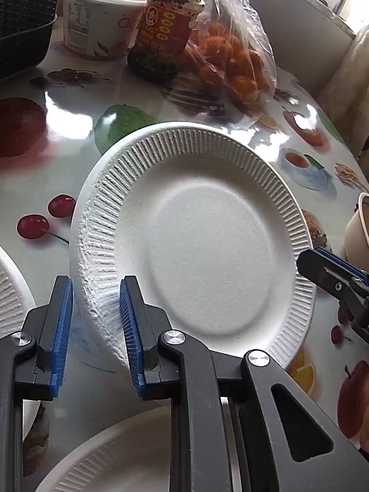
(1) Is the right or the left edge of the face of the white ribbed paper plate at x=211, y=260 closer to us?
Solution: Left
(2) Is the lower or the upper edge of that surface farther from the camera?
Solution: Upper
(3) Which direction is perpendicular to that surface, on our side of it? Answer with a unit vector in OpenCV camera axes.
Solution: (0.48, -0.29, -0.82)
